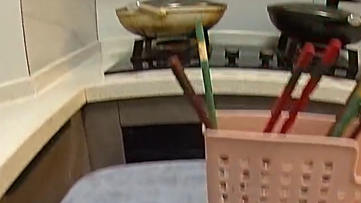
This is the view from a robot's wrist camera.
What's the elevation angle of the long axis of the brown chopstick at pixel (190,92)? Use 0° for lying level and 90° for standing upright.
63 degrees
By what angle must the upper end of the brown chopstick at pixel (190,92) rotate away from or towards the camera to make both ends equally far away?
Turn it away from the camera by 28 degrees
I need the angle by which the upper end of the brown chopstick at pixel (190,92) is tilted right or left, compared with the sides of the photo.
Left by 30 degrees
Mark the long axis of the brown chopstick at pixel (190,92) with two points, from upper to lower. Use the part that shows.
(169,56) and (211,129)
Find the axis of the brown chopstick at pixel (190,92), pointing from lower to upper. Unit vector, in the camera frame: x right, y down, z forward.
[-0.44, -0.76, -0.47]
